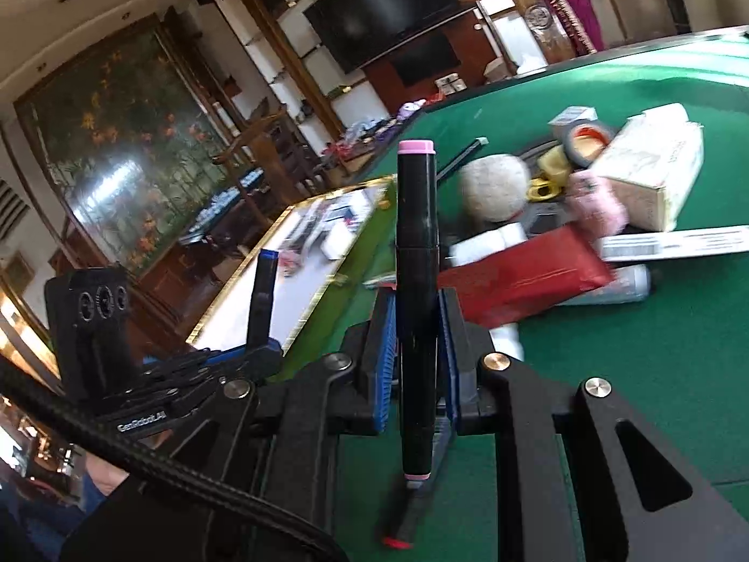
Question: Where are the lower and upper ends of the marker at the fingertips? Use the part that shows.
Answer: (418, 480) and (416, 140)

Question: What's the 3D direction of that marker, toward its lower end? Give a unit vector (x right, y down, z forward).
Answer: (0.02, 0.98, 0.19)

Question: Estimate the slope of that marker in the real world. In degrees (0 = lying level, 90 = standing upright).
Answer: 49°

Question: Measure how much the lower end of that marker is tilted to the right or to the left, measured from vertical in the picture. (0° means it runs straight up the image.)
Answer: 0°

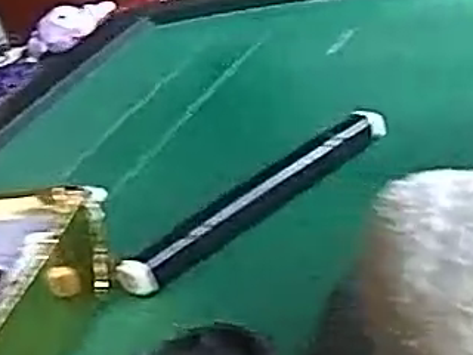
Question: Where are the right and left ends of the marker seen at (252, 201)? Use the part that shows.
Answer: (382, 116) and (122, 290)

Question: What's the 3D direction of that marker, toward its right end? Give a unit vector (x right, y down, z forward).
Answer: (0.70, -0.47, 0.54)

